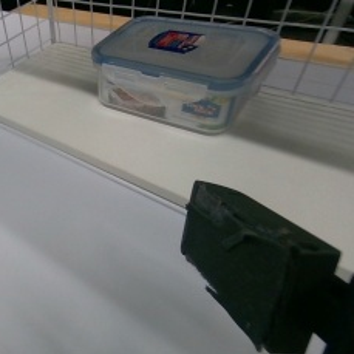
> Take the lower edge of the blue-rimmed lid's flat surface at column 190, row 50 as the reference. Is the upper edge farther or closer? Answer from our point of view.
Farther.
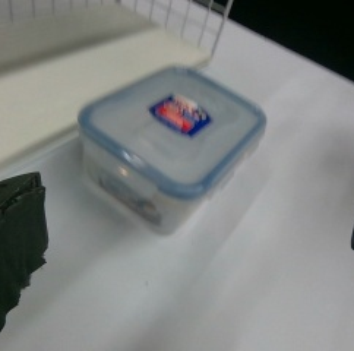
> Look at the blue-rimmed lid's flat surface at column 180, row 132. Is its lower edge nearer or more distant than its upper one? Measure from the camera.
Nearer.
